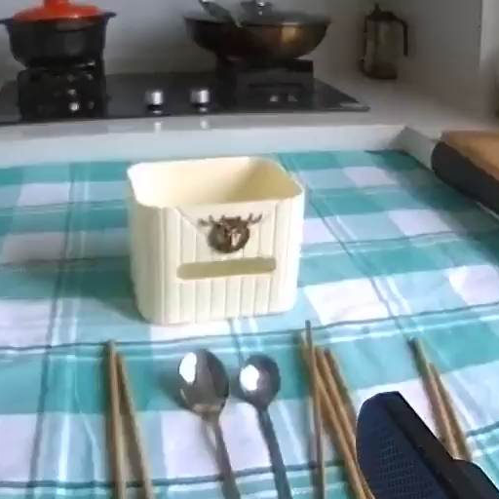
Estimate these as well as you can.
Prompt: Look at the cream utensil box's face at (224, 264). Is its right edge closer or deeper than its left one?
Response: deeper

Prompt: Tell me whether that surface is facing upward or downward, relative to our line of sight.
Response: down

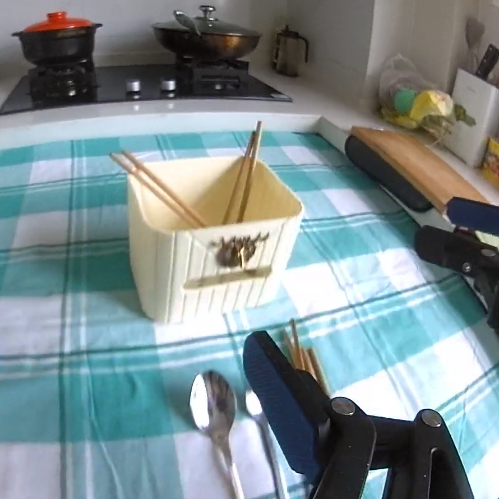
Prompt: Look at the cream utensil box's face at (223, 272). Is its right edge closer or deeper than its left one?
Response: deeper

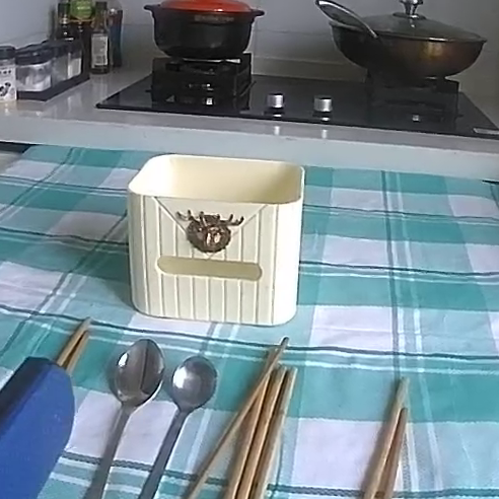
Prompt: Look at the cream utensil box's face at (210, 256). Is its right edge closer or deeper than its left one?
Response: closer

